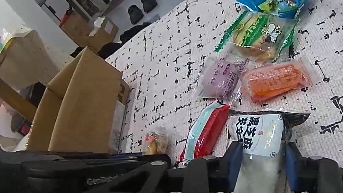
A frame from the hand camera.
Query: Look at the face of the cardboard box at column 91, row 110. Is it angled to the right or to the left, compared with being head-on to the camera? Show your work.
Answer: Normal (right, down, forward): [0.71, -0.40, -0.58]
Result: to the right
